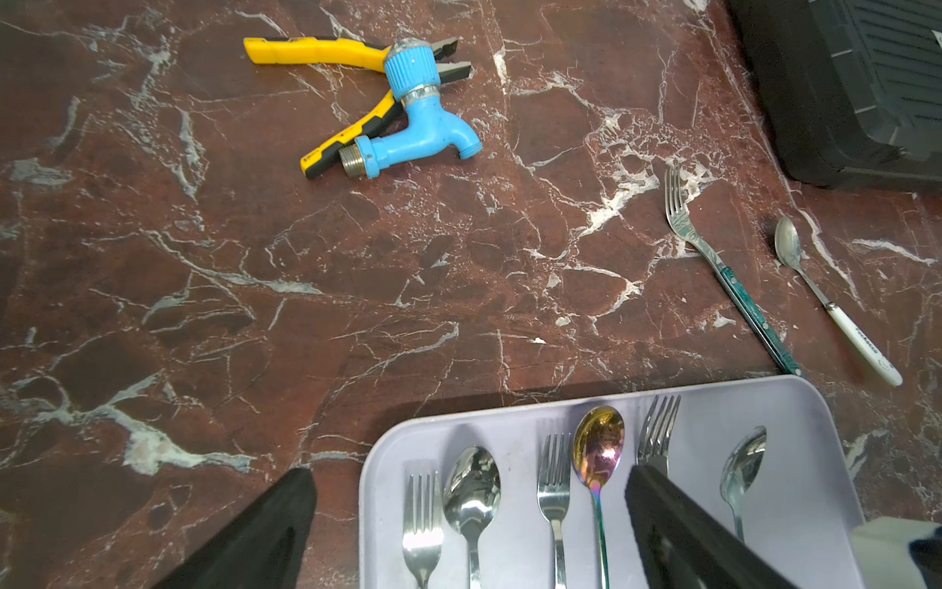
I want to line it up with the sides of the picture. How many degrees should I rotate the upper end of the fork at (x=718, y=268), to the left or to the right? turn it to the right by 36 deg
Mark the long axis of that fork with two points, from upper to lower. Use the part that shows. (x=652, y=178) and (x=798, y=376)
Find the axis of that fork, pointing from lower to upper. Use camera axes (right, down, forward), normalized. (-0.55, -0.83, 0.13)
